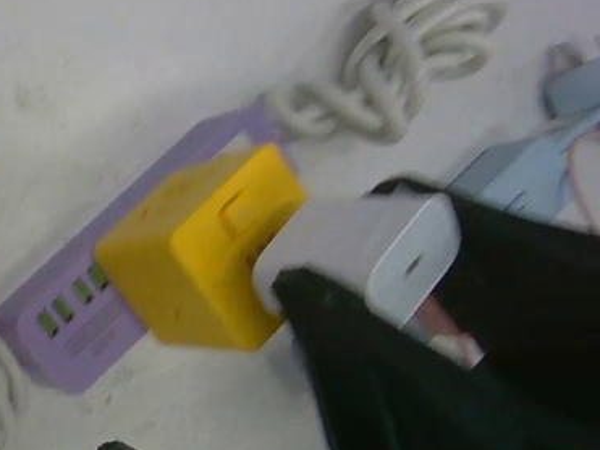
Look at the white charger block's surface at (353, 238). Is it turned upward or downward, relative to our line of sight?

Upward

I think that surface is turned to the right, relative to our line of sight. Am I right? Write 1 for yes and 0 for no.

0

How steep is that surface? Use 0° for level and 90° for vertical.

76°

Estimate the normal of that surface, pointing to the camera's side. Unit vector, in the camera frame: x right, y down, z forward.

[-0.33, -0.73, -0.59]

